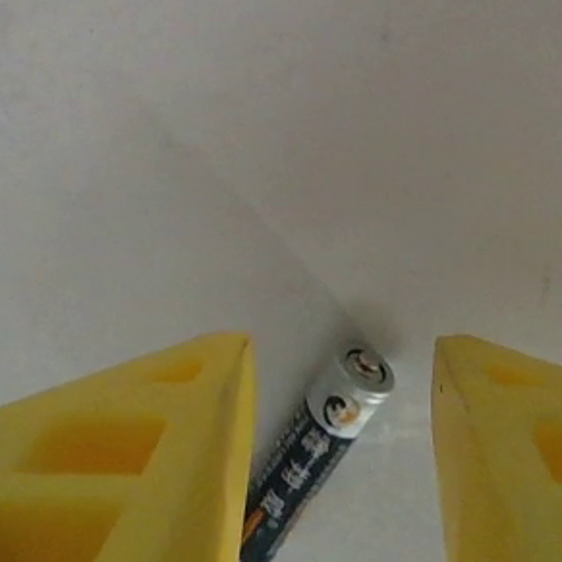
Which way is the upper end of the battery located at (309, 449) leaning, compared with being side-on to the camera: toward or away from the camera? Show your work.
Ends: upper (373, 351); lower (237, 558)
Axis, lower to upper (right, down, forward): (0.49, -0.78, -0.39)
Result: Toward the camera
